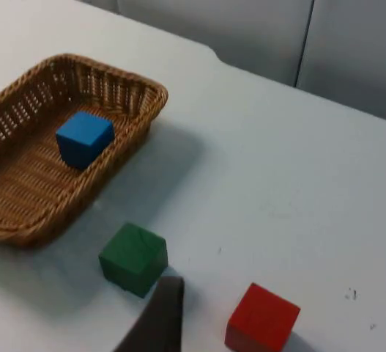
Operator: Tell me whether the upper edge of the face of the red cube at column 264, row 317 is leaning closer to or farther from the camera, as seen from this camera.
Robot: Farther from the camera.
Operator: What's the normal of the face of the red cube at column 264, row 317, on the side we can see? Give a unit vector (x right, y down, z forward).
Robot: [0.02, -0.68, -0.73]
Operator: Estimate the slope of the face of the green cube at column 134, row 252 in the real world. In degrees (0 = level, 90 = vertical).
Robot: 1 deg.
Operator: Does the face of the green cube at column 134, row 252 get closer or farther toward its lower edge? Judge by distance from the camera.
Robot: Closer.
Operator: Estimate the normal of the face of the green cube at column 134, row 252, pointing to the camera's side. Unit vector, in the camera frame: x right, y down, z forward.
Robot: [0.02, -0.68, -0.74]
